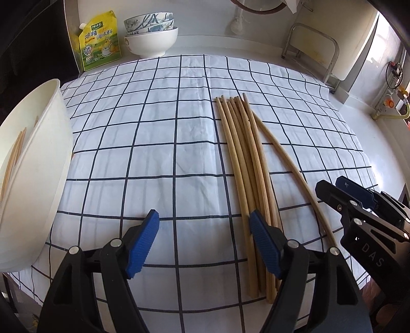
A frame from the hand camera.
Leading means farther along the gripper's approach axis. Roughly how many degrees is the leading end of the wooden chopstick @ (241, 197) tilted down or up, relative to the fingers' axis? up by 45°
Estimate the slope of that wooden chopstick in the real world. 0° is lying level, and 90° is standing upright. 0°
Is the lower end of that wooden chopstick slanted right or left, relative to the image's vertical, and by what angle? right by 10°
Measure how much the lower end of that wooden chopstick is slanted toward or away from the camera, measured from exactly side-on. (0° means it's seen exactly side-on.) toward the camera by 29°
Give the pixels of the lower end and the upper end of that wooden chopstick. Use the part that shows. (255, 297) and (218, 97)
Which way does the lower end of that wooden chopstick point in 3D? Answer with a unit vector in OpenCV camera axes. [0.09, 0.85, -0.52]
